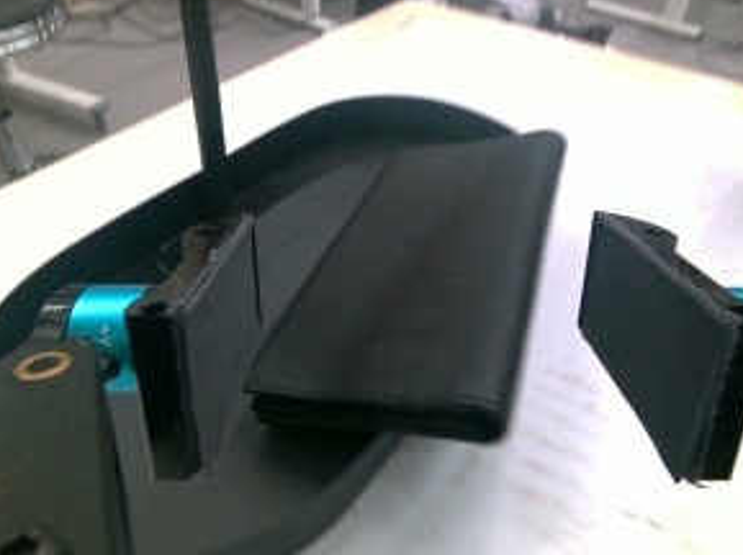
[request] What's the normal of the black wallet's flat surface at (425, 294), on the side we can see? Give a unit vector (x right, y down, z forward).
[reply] x=-0.29, y=-0.79, z=-0.54
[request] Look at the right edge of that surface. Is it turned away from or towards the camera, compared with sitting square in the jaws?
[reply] towards
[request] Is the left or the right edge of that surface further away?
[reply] left
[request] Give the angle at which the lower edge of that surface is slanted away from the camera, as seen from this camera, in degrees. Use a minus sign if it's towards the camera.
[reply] -53
